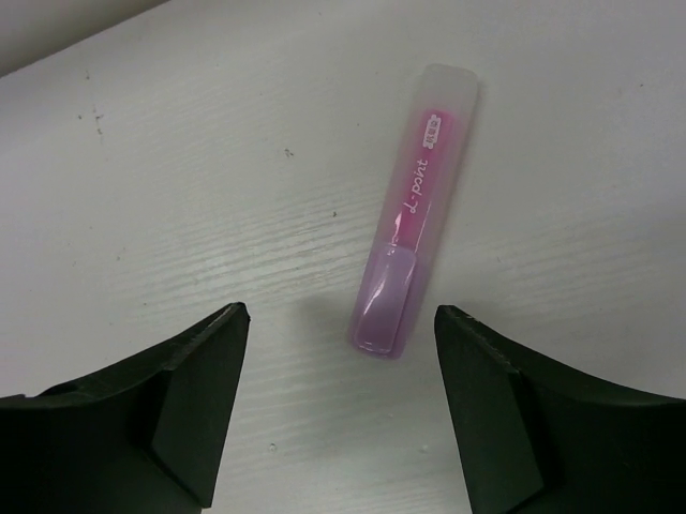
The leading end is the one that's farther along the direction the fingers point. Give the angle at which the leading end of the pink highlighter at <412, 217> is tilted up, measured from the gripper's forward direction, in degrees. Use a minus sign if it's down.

48

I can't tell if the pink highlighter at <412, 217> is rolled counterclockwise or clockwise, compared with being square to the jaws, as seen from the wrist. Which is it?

Clockwise.

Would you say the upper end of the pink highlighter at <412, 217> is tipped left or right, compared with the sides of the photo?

Right.

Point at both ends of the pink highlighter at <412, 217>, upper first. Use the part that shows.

<454, 67> and <373, 355>

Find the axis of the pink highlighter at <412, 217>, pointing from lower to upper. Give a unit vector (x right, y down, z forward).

x=0.26, y=-0.96, z=-0.12

